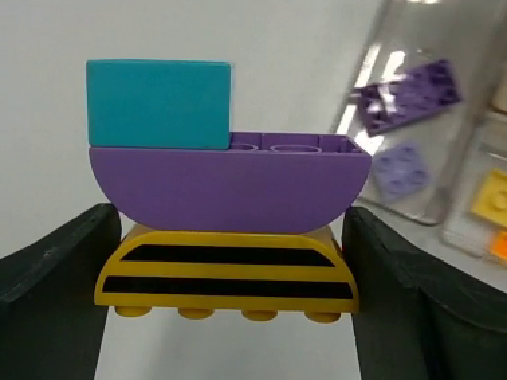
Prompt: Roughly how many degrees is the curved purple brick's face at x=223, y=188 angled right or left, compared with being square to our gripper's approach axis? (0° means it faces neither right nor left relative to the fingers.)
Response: 0 deg

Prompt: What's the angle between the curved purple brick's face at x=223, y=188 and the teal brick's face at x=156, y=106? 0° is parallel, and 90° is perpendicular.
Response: 4 deg

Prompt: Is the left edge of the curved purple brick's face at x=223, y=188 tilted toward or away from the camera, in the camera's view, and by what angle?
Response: away from the camera by 3 deg

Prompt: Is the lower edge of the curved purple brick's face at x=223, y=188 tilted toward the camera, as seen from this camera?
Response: no

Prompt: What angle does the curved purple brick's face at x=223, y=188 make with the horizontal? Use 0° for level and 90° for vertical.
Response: 20 deg

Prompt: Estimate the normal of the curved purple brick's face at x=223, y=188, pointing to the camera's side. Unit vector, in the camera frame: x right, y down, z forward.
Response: x=0.00, y=0.29, z=-0.96

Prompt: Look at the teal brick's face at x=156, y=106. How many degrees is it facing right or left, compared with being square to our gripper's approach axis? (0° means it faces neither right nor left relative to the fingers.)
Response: right by 1 deg

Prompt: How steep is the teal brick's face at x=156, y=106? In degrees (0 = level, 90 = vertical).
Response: 16 deg

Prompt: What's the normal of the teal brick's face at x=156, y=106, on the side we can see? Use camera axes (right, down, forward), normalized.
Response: x=0.02, y=0.22, z=-0.98

